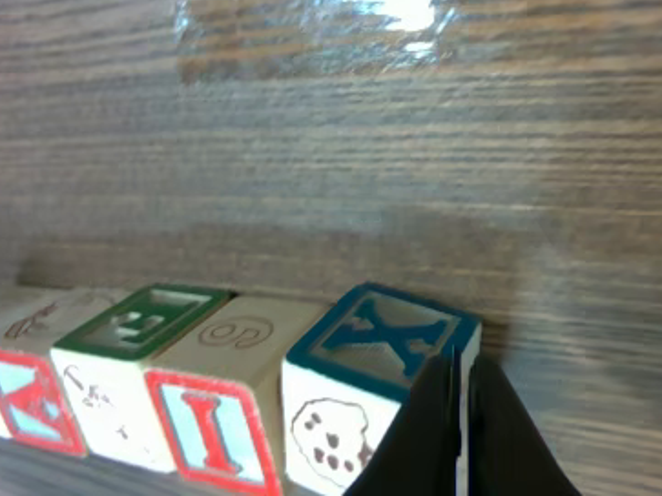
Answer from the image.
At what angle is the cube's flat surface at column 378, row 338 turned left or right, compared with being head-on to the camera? left by 2 deg
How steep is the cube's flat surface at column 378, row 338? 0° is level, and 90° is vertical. 87 deg
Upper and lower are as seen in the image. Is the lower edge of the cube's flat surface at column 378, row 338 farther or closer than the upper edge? closer
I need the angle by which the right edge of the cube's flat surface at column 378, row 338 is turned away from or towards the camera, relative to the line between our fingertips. away by 2 deg
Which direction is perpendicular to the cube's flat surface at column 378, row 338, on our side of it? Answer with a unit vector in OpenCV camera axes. [-0.05, -0.86, -0.51]
